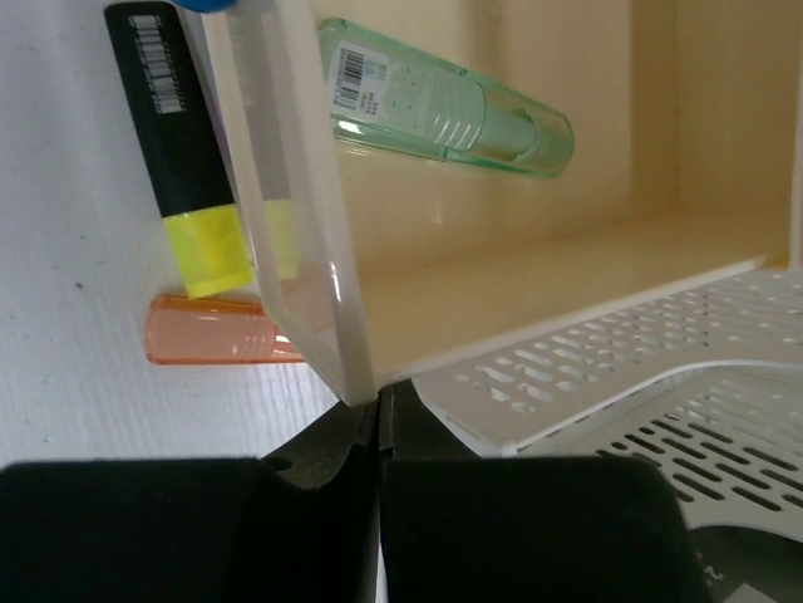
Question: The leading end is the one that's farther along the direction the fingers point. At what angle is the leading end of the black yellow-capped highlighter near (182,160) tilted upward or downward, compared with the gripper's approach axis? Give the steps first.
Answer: Ends: upper (135,2); lower (222,291)
Axis, lower to upper (right, down, forward): (-0.21, -0.95, -0.21)
Fingers: (0.00, -0.76, 0.65)
Result: 53° up.

